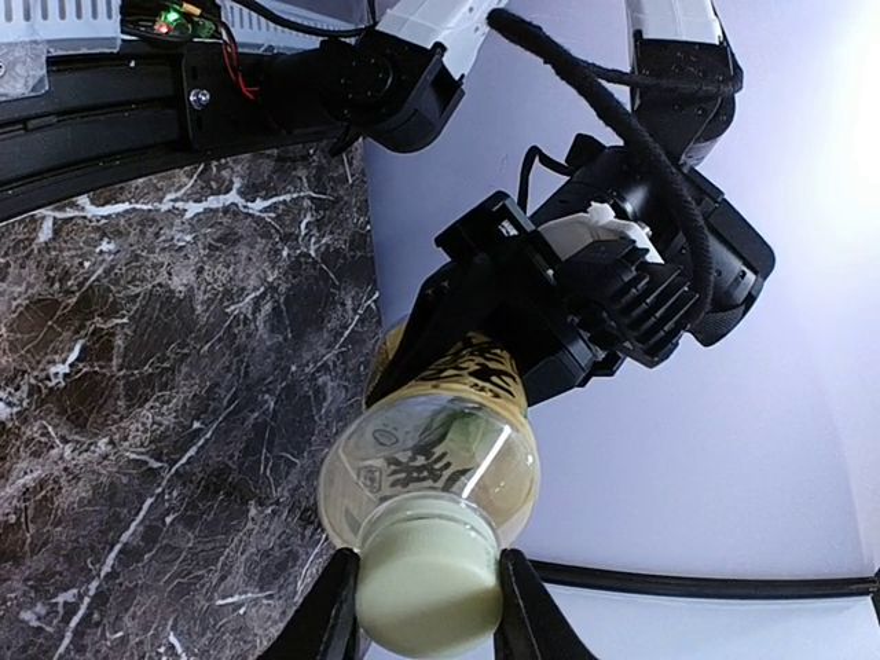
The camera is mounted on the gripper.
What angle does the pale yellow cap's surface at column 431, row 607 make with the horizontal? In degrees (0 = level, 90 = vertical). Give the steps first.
Normal (right, down, forward): (0.00, 0.12, -0.99)
Up: (0.95, 0.09, -0.31)
Result: 72 deg
